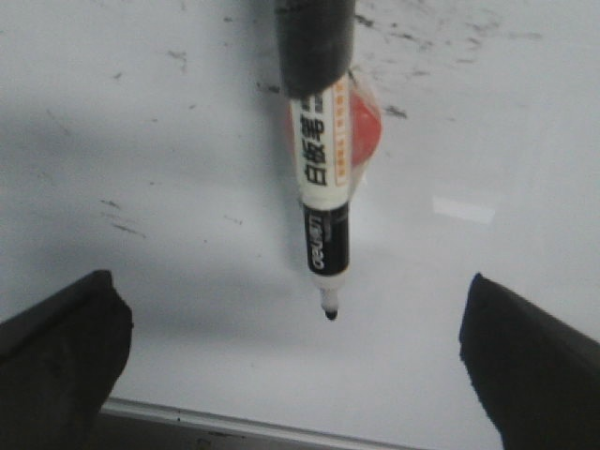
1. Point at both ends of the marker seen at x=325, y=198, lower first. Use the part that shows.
x=330, y=320 and x=320, y=76
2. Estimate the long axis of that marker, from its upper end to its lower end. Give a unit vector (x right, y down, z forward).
[0.07, 0.77, 0.64]
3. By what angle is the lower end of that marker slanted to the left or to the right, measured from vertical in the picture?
To the right by 2°
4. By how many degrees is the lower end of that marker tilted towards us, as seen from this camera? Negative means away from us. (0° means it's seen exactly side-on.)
-39
